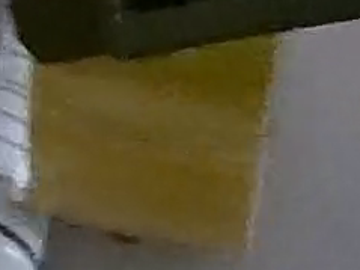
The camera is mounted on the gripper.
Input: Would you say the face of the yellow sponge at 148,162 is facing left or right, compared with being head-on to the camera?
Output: Left.
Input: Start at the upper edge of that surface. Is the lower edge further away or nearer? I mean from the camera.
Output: Further away.
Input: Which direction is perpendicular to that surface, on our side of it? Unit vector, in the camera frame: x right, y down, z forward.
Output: (-0.15, 0.72, -0.67)
